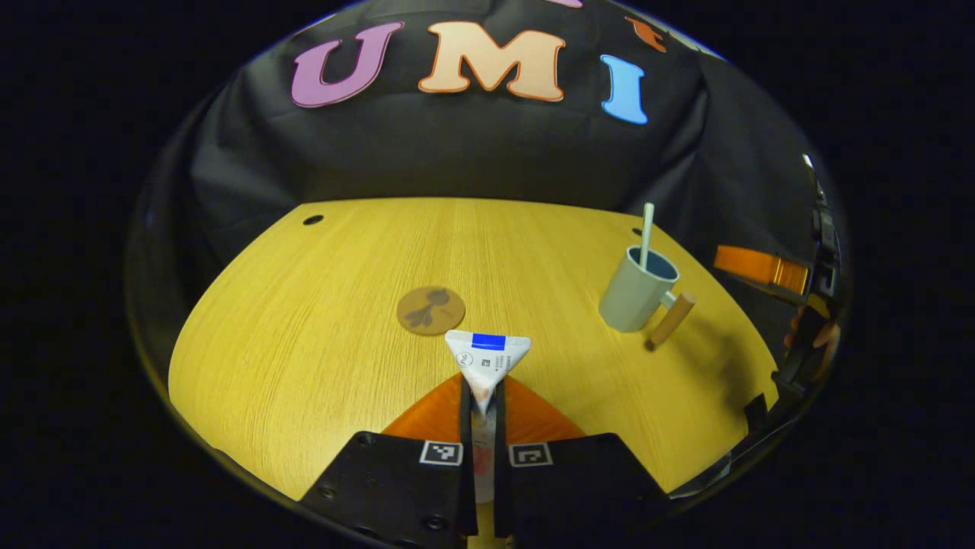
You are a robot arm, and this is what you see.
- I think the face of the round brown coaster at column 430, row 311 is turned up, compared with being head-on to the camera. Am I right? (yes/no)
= Yes.
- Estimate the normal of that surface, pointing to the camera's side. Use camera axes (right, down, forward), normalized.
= (0.08, -0.77, -0.63)
